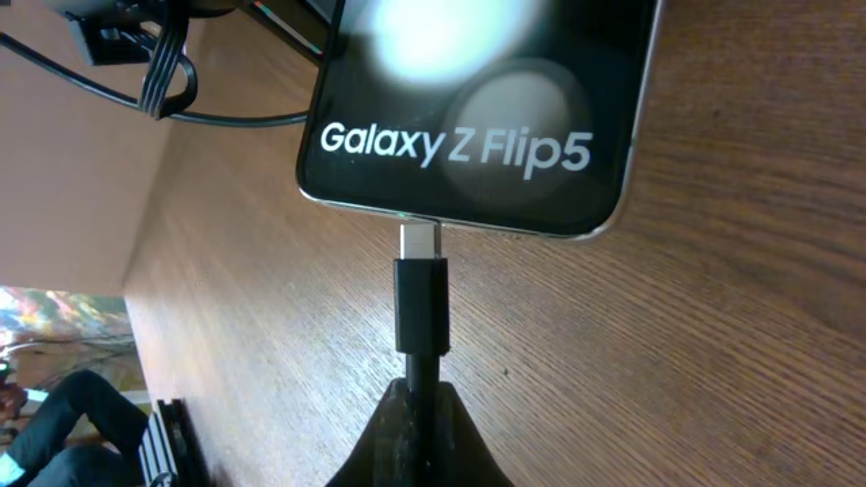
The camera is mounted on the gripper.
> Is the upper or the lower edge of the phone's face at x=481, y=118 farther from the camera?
upper
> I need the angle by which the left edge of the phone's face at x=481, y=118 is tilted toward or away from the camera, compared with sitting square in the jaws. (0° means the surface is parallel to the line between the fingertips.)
26° away
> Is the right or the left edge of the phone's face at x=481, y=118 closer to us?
right
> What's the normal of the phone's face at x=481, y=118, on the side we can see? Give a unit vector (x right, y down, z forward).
(-0.44, -0.16, -0.88)
